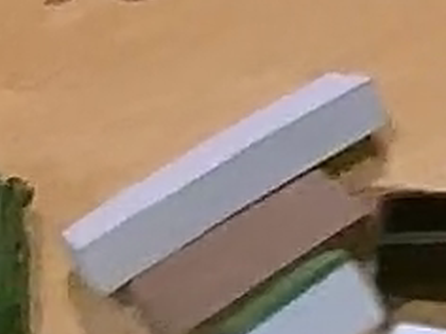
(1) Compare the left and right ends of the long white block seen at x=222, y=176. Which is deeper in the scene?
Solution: right
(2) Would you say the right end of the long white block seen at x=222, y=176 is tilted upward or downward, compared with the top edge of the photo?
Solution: up
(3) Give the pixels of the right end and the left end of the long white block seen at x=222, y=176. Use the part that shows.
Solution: x=374, y=87 and x=75, y=271
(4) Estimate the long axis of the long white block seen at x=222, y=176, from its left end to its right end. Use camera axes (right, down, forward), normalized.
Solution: x=0.84, y=-0.49, z=0.22
